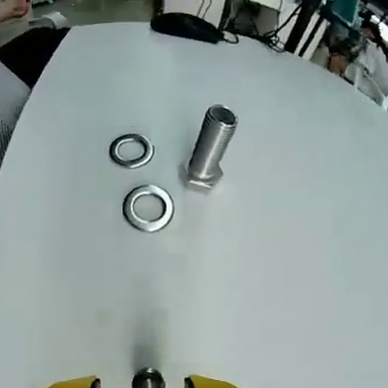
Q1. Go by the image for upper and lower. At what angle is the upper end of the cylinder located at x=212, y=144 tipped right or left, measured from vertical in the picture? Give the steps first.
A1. Ends: upper x=225, y=106; lower x=198, y=183
Result: 20° right

